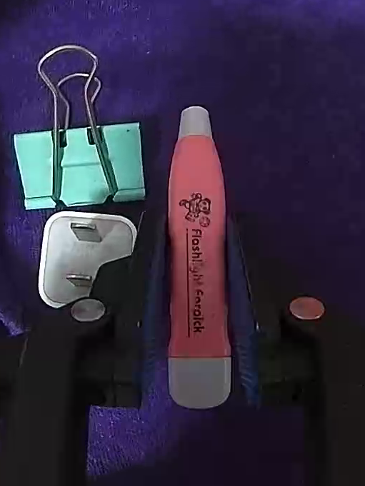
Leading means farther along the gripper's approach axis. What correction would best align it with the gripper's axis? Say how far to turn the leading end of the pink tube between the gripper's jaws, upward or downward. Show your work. Ends: upper x=193, y=107; lower x=204, y=408
Axis, lower to upper (right, down, forward): [-0.02, -0.97, 0.23]
Fingers: [0.01, -0.53, 0.85]
Result: Turn it 45° down
